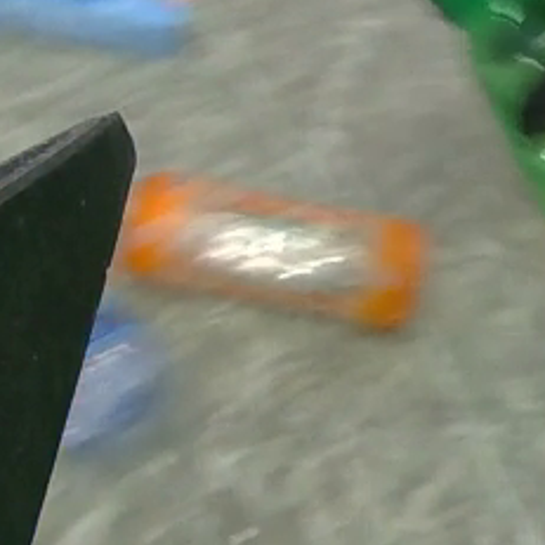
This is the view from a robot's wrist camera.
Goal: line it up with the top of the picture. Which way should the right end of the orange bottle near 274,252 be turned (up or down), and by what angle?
turn it up by 12°

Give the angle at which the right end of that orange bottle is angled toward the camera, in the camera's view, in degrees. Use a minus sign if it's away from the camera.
-1

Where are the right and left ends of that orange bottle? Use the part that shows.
421,283 and 124,219

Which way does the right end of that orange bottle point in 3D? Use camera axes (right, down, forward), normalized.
[0.98, 0.22, 0.02]

